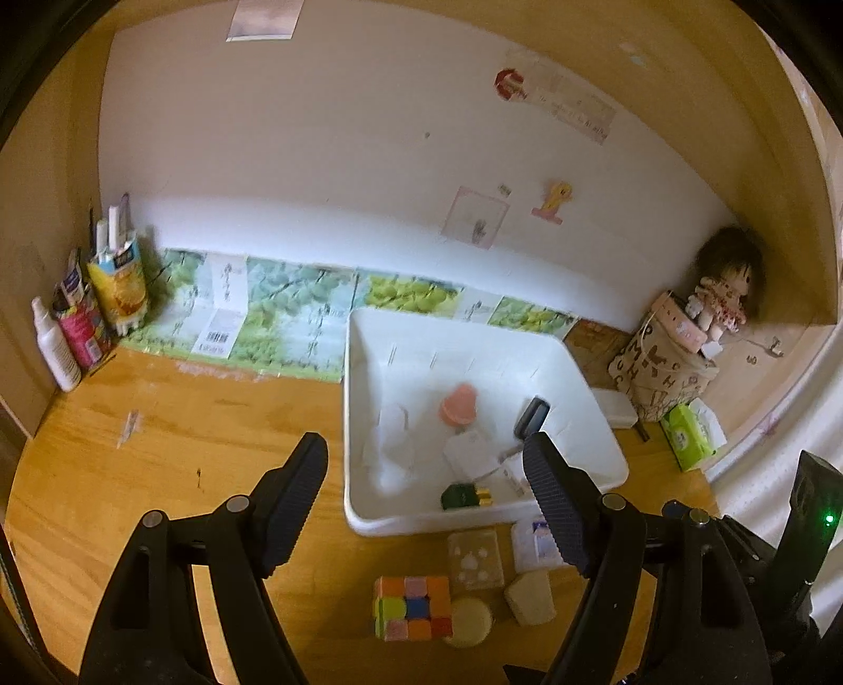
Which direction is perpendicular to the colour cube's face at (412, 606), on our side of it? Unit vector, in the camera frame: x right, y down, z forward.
[0.29, -0.72, -0.63]
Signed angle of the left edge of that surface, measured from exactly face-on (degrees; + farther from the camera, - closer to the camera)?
-15
